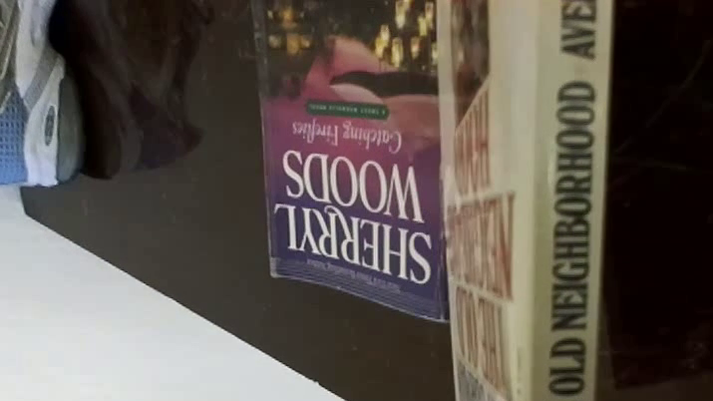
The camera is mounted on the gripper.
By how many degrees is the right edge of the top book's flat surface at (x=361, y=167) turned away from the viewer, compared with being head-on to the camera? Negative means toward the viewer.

-47

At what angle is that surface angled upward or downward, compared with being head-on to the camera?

down by 11 deg

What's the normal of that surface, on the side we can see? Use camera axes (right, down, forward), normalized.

(-0.73, 0.16, -0.66)

